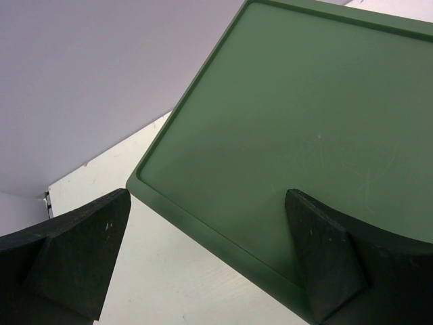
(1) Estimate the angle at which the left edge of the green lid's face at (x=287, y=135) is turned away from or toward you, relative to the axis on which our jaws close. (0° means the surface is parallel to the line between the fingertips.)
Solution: away from me by 17 deg
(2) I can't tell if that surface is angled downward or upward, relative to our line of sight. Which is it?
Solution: upward
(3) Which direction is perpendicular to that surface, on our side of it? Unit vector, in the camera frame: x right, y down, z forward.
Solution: [-0.30, -0.31, -0.90]
